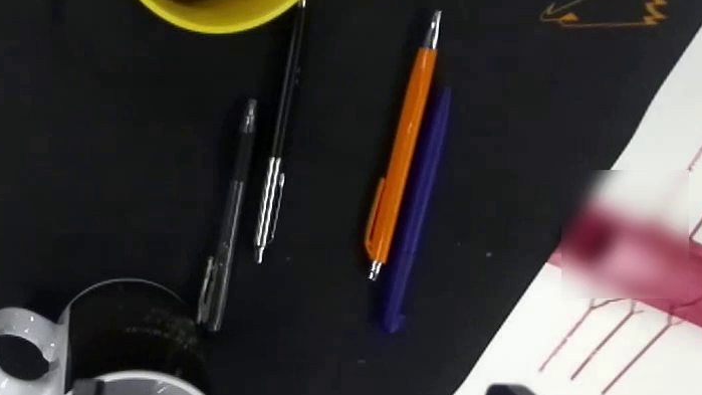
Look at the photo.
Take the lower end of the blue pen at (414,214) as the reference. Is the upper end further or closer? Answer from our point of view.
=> Closer
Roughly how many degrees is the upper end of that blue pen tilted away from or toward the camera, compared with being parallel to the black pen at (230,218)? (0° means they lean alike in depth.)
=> Away from the camera by 1°
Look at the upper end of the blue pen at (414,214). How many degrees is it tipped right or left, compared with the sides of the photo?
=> Right by 14°
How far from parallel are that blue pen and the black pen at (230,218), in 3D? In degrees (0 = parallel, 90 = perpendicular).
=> 4°
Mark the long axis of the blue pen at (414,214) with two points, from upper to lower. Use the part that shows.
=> (445,87) and (384,331)
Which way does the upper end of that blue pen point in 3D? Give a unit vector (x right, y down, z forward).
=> x=0.17, y=-0.96, z=-0.23
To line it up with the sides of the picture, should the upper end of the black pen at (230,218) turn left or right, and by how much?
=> Turn it left by 12°
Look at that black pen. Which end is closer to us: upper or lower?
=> The upper end
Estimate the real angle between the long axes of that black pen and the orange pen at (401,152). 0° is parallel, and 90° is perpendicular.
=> 3°
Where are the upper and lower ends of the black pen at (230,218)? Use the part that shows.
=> (255,99) and (207,331)
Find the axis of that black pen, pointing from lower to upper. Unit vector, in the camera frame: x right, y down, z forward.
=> x=0.24, y=-0.94, z=-0.25
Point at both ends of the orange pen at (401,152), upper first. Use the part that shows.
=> (439,11) and (367,279)
